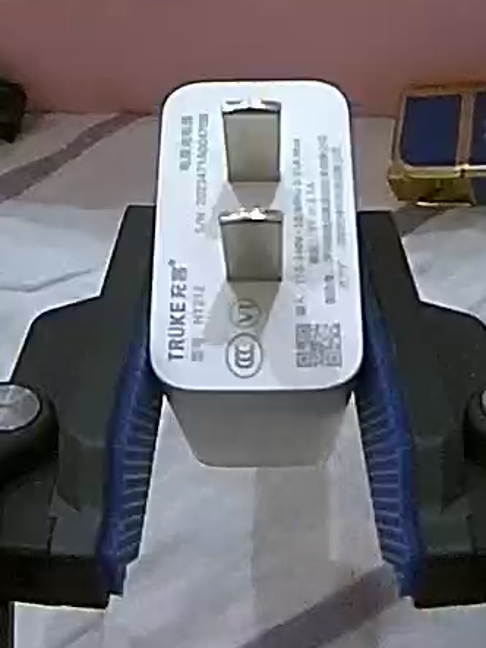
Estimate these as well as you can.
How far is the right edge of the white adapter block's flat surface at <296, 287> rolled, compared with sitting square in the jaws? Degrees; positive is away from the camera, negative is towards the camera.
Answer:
-2
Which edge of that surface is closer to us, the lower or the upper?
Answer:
the lower edge
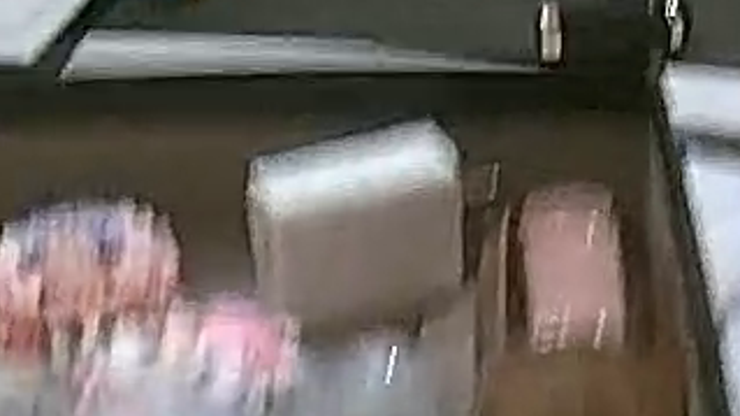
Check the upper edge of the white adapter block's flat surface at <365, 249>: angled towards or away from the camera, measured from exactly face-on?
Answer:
towards the camera
